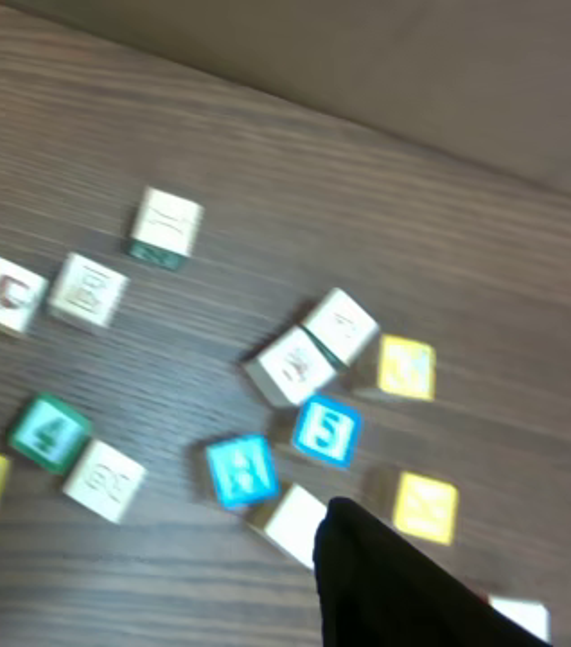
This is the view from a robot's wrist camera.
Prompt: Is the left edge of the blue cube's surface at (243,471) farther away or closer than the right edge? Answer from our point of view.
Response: closer

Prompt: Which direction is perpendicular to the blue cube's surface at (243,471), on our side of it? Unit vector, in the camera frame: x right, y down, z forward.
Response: x=0.37, y=-0.18, z=-0.91

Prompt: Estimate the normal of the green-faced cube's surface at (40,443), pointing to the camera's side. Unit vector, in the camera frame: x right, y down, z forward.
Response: x=0.38, y=-0.19, z=-0.90

